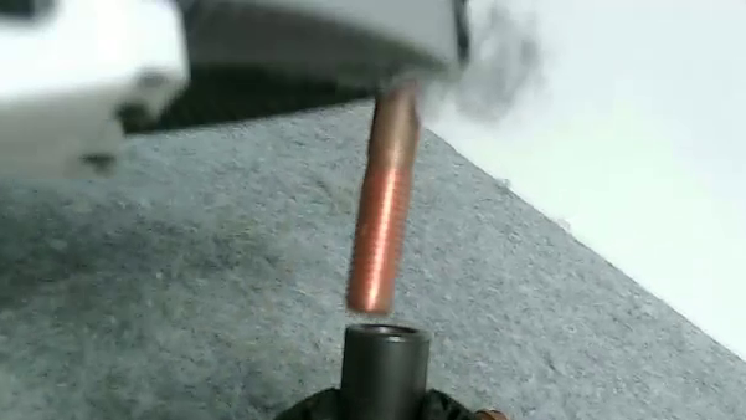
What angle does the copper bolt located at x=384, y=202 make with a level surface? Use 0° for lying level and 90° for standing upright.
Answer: 51°
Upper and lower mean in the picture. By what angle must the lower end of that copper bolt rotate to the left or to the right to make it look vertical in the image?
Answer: turn it 9° to the right
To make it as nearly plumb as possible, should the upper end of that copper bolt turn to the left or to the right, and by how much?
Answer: turn it 17° to the right
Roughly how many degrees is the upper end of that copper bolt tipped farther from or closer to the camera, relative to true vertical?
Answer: 38° farther from the camera
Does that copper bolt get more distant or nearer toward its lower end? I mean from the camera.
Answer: nearer
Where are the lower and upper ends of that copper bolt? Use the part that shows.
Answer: x=366, y=313 and x=403, y=83
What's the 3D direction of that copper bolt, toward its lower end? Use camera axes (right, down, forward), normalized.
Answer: [-0.17, 0.98, -0.13]
